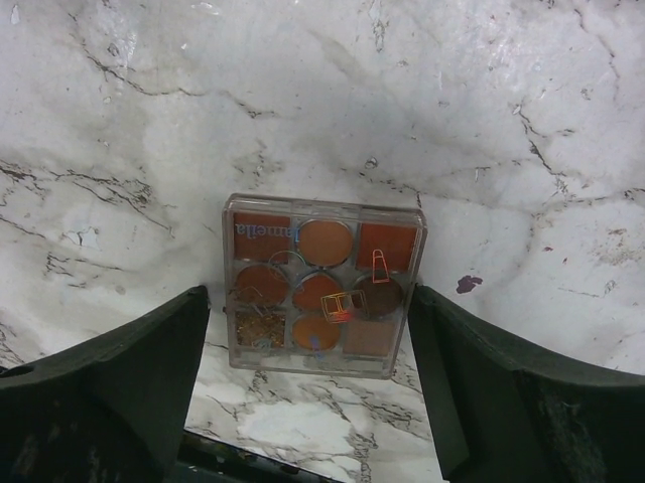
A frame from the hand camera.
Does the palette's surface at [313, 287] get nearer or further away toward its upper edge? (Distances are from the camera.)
nearer
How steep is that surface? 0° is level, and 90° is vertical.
0°
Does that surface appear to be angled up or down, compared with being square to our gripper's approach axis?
up
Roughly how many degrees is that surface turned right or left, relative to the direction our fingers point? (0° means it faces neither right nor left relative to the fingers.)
1° left
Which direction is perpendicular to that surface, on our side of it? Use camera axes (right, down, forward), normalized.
(-0.02, 0.49, -0.87)
